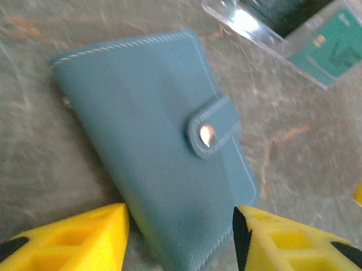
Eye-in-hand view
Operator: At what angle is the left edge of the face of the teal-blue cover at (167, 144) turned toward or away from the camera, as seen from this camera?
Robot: 34 degrees toward.
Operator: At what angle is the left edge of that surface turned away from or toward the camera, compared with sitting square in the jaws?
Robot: 38 degrees toward.
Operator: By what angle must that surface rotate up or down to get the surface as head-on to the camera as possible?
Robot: Turn it 7 degrees down.
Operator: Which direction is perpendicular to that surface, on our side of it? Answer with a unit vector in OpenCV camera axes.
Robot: (0.60, -0.14, -0.79)
